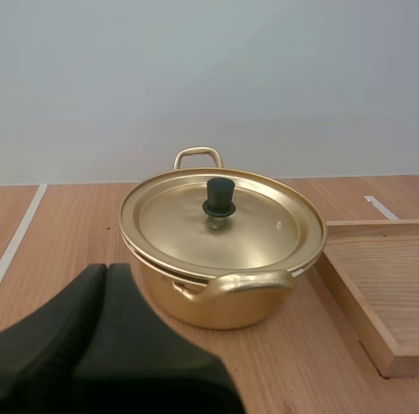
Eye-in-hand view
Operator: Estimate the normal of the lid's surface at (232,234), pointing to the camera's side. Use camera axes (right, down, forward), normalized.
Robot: [0.09, -0.85, -0.53]
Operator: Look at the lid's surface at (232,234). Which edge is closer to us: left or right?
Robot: The left edge
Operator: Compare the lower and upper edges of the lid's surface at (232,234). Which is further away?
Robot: The upper edge
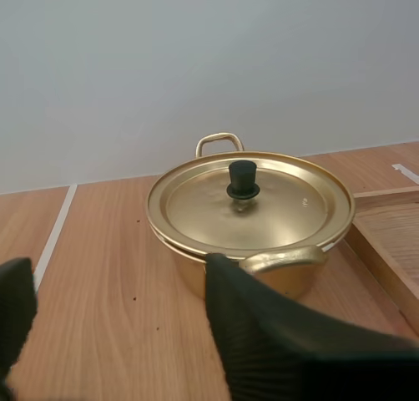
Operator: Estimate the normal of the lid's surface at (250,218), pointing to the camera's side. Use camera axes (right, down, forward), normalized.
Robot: [-0.04, -0.83, -0.55]
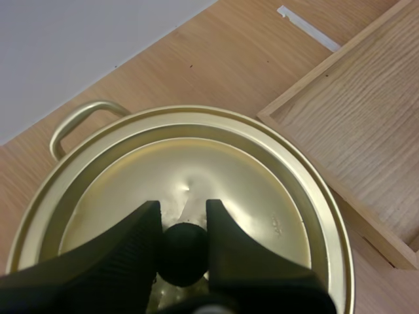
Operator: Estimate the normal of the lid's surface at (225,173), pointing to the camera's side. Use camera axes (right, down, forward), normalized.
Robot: [-0.03, -0.30, -0.95]
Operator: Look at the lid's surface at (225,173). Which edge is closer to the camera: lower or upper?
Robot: The lower edge
